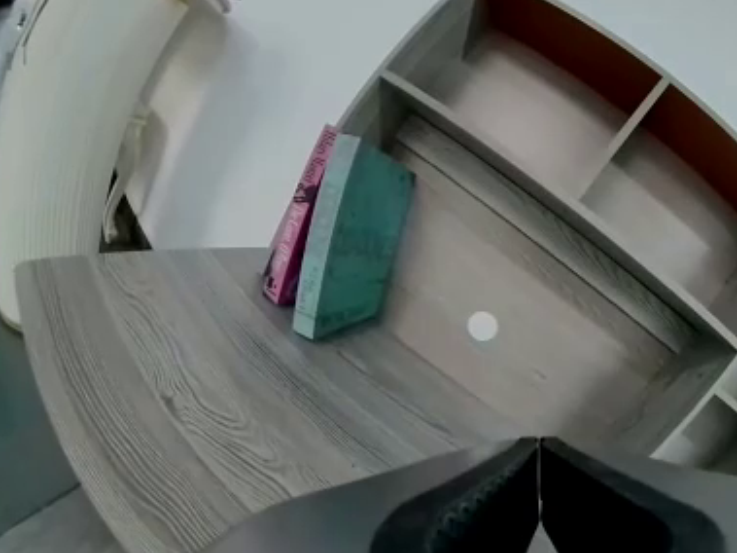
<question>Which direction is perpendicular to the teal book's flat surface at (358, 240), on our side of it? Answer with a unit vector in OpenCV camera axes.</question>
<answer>(0.81, 0.31, -0.49)</answer>
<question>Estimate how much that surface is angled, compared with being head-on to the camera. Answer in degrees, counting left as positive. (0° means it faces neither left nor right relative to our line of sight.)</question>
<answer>-55</answer>
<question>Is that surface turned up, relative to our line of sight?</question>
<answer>No.</answer>
